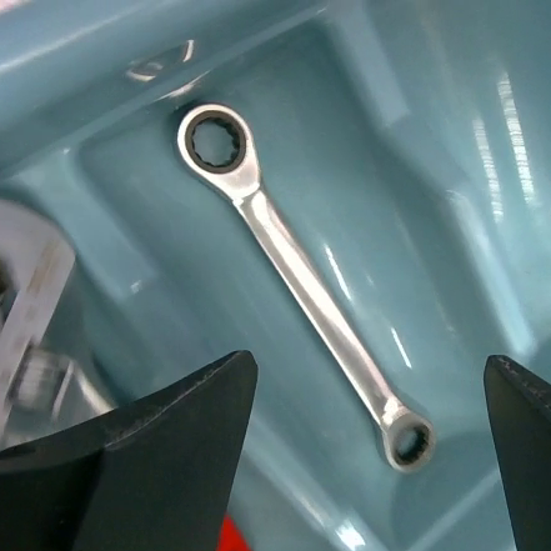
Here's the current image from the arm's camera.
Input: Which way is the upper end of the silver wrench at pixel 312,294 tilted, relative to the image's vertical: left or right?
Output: left
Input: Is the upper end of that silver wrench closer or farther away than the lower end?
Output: closer
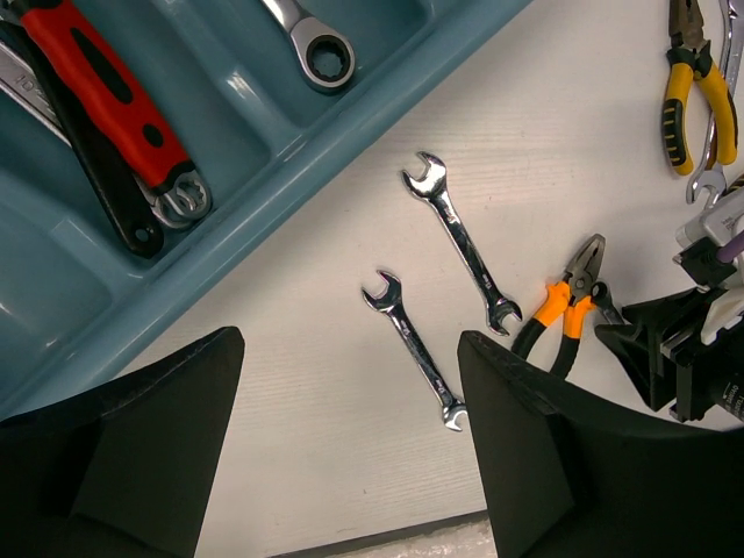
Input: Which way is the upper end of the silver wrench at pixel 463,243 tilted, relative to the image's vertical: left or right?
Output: left
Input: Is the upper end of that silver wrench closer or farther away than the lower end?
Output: closer
